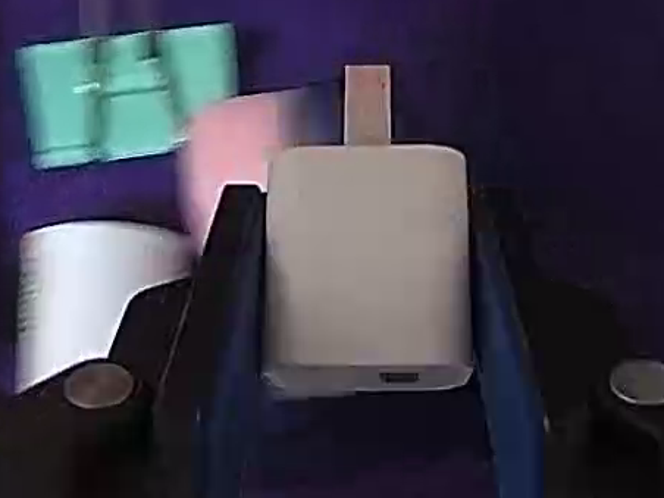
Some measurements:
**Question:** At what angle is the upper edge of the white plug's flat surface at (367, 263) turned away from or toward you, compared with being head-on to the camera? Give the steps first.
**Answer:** Normal (right, down, forward): [-0.08, -0.13, -0.99]
Result: Away from me by 7°

